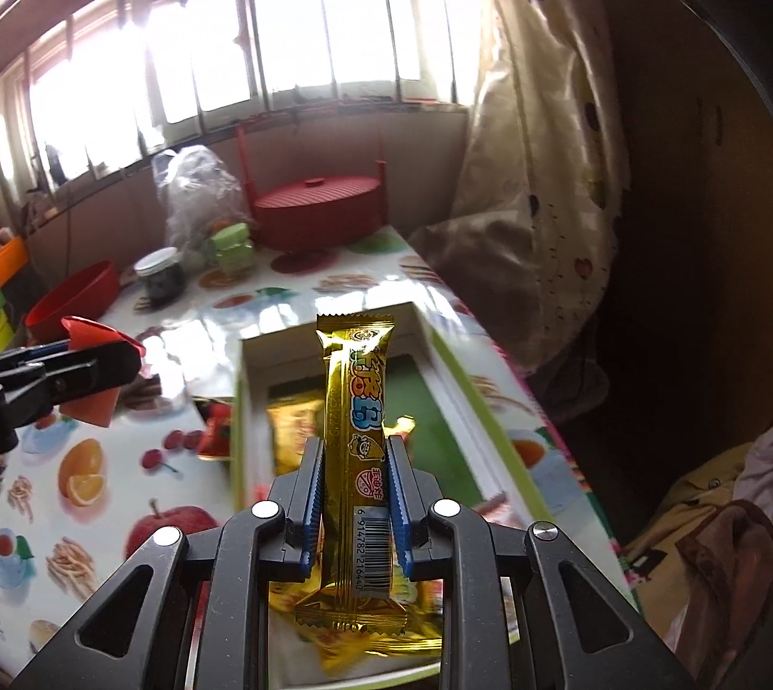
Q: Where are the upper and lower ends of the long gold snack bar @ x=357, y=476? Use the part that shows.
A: x=355, y=314 and x=358, y=634
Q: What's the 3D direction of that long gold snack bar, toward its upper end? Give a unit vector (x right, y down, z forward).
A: (-0.06, -0.80, 0.59)
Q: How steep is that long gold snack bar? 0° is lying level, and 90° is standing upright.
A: 13°
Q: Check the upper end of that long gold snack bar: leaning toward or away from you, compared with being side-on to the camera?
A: away
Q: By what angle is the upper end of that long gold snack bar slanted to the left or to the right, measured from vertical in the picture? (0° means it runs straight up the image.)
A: 0°
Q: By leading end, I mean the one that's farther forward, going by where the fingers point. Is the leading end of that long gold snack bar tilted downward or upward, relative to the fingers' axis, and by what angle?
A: up by 41°
